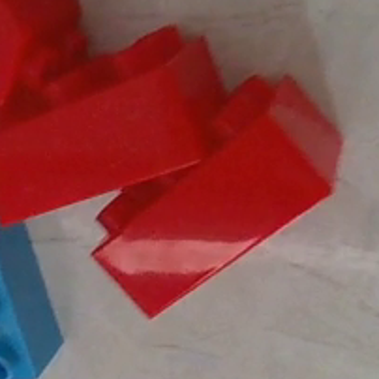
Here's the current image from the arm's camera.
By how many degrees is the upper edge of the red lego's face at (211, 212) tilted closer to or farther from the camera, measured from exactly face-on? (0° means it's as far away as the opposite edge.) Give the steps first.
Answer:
Normal (right, down, forward): x=-0.22, y=0.35, z=-0.91
Result: 23° closer.
